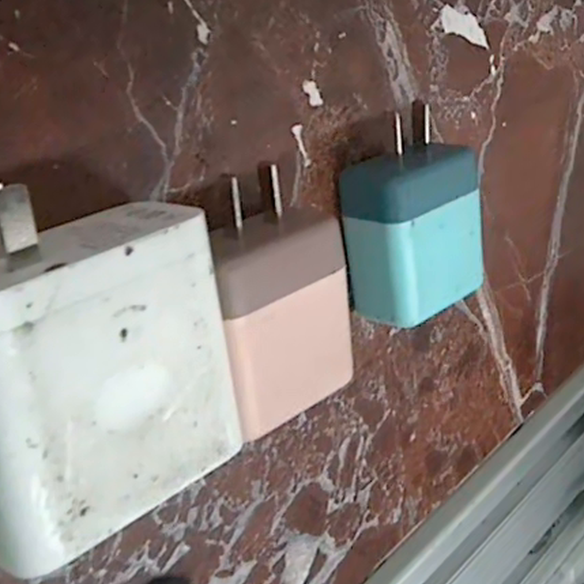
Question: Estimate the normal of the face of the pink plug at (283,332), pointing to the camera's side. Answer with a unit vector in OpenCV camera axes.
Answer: (0.66, 0.17, -0.73)

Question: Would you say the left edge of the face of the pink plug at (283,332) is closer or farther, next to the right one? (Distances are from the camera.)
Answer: closer

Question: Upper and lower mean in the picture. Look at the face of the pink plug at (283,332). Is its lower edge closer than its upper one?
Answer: no

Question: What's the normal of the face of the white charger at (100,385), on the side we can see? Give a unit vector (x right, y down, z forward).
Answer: (0.65, 0.14, -0.75)

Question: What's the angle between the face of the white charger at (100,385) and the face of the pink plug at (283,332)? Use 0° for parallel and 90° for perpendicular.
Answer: 2 degrees

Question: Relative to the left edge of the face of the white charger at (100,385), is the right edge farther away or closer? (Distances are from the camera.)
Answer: farther away

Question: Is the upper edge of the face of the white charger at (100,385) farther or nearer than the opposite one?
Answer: nearer

